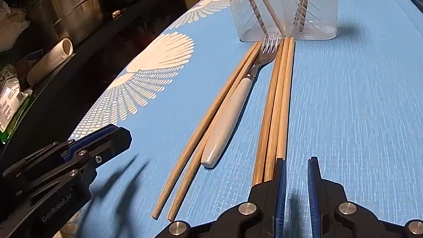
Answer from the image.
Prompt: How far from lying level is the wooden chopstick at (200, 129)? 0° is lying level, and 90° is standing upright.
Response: 0 deg

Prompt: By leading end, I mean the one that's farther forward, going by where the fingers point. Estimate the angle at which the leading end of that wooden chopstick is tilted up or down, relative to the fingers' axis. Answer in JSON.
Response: {"direction": "up", "degrees": 32}

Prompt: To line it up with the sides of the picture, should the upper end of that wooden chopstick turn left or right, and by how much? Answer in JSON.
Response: {"turn": "left", "degrees": 31}

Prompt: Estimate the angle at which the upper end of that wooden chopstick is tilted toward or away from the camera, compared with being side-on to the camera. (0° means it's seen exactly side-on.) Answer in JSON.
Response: {"direction": "away", "degrees": 34}

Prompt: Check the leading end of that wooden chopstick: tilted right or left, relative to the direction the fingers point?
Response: Right

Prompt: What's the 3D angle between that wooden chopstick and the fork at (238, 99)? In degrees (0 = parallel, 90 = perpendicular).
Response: 5 deg

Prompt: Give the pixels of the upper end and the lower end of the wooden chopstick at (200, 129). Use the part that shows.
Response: (257, 43) and (154, 218)

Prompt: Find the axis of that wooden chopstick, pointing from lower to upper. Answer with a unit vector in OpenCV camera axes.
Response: [0.45, -0.73, 0.51]

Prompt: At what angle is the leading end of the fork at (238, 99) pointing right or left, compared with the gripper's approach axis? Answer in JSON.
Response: {"direction": "right", "degrees": 12}

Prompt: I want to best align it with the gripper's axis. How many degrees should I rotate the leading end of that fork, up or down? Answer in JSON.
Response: {"turn": "down", "degrees": 28}

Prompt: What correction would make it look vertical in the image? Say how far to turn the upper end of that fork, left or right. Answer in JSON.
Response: {"turn": "left", "degrees": 29}

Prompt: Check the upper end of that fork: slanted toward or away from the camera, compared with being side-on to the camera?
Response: Away

